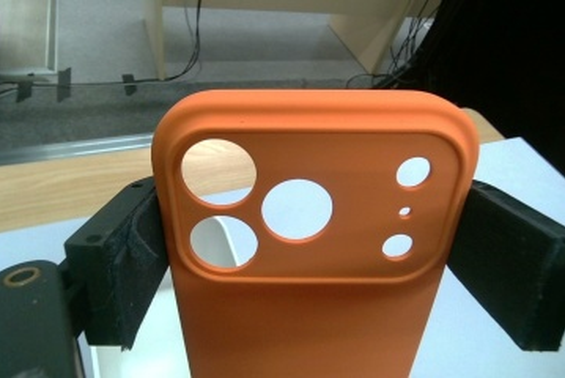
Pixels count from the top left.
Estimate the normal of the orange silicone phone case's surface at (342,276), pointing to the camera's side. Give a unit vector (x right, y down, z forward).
x=0.03, y=0.41, z=-0.91

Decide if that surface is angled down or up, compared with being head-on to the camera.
Down

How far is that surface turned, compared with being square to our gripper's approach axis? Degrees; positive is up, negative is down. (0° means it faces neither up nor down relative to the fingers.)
-7

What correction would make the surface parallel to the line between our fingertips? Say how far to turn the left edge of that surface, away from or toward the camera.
0 degrees

